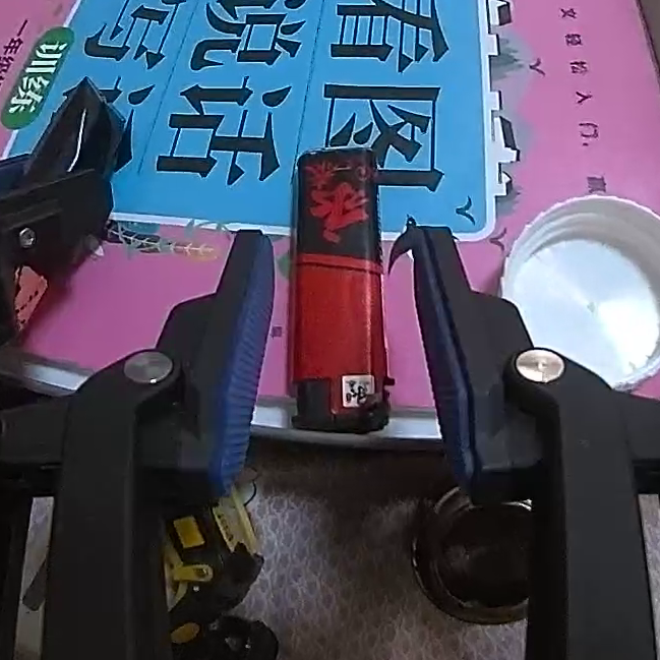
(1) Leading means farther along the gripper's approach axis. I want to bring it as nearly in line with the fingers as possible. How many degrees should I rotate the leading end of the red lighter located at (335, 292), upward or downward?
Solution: Turn it 35 degrees down.
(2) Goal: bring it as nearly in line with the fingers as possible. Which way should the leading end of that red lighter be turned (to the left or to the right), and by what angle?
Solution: Turn it 3 degrees right.
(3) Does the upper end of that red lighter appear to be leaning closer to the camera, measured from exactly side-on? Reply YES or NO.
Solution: NO
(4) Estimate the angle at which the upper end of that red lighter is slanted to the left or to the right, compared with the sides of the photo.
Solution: 2 degrees left.
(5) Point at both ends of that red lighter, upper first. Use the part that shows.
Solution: (330, 150) and (341, 433)
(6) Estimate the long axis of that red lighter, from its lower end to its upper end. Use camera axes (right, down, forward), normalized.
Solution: (-0.03, -0.95, 0.31)
